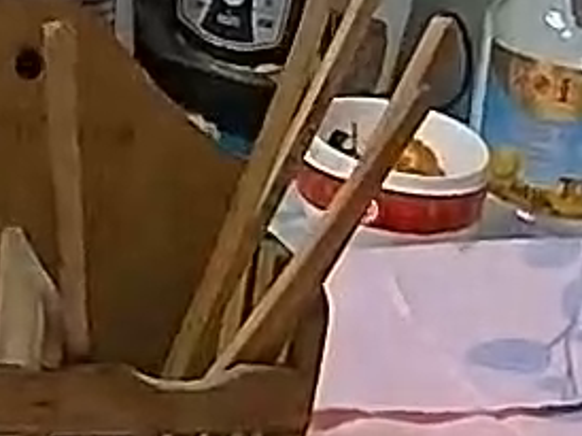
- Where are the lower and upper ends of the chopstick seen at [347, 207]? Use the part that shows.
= [226, 385] and [456, 23]
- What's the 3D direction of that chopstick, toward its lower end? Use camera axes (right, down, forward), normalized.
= x=-0.52, y=0.77, z=0.36
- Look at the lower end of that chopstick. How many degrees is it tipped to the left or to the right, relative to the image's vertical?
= 32° to the left
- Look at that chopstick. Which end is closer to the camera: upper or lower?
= The upper end
